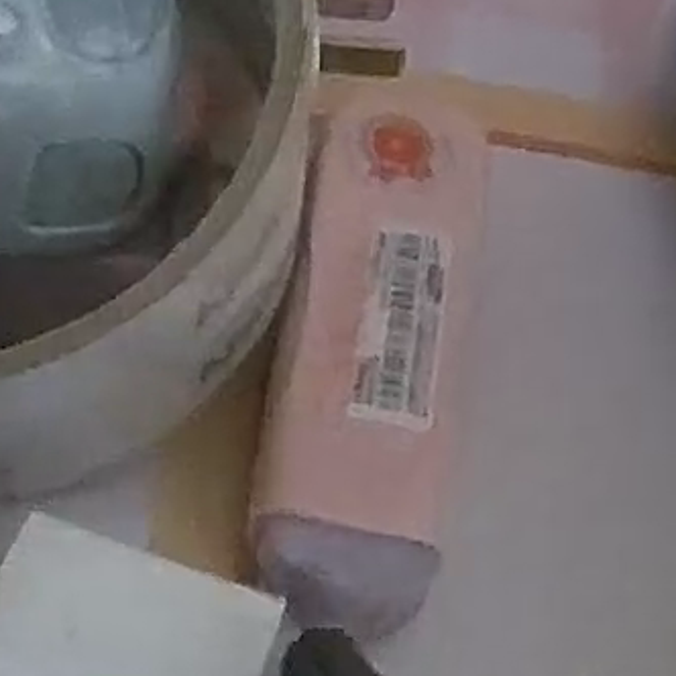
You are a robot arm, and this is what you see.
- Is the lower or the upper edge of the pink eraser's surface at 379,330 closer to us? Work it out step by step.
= Normal (right, down, forward): [0.18, -0.52, -0.83]
Result: the lower edge
